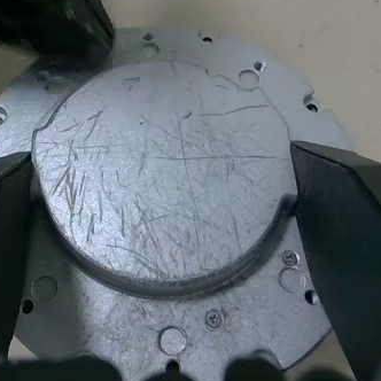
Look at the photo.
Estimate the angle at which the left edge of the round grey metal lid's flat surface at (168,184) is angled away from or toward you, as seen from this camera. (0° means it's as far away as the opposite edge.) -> toward by 5 degrees
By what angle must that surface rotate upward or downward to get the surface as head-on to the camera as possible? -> turn it down by 21 degrees
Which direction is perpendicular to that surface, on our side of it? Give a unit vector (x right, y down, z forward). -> [0.13, -0.35, -0.93]
